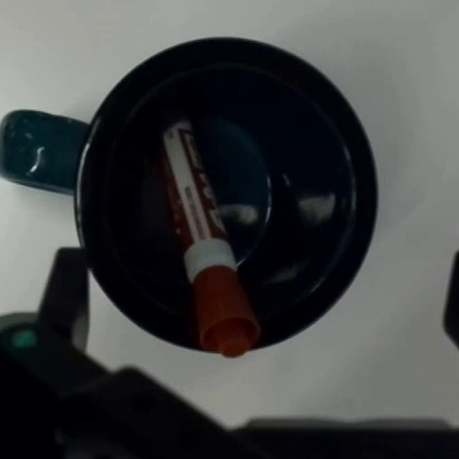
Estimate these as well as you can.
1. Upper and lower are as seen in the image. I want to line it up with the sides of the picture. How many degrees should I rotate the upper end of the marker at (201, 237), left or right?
turn it right by 16 degrees
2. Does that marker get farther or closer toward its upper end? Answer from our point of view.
farther
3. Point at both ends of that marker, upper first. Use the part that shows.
(169, 120) and (235, 356)
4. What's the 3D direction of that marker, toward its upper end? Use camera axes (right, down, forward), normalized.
[-0.23, -0.71, 0.67]
